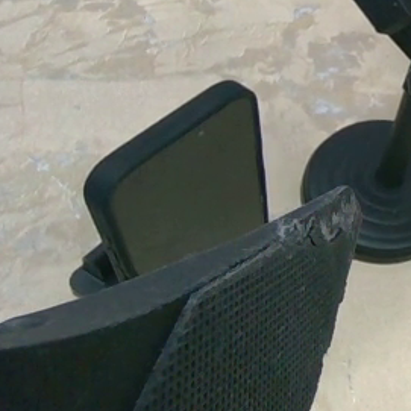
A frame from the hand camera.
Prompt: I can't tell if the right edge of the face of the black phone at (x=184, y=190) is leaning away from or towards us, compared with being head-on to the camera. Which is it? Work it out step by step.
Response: Normal (right, down, forward): [0.71, 0.53, -0.46]
Result: Away from us.

